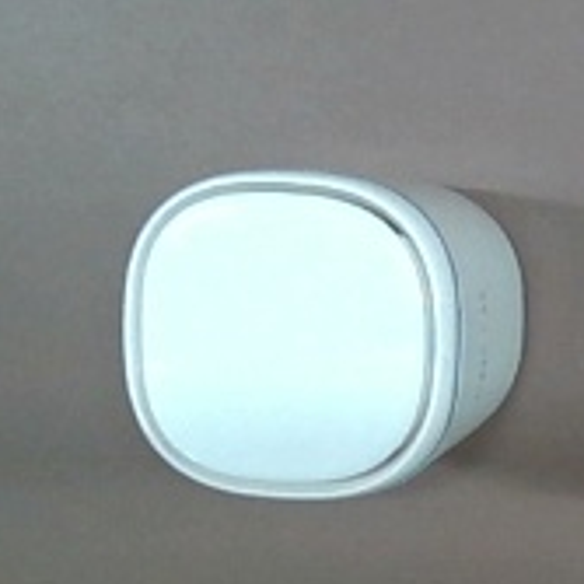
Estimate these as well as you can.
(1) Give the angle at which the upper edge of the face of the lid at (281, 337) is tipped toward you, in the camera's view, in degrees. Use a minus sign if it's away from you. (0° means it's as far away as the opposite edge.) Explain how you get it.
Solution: Normal (right, down, forward): [-0.40, 0.06, -0.91]
Result: 6
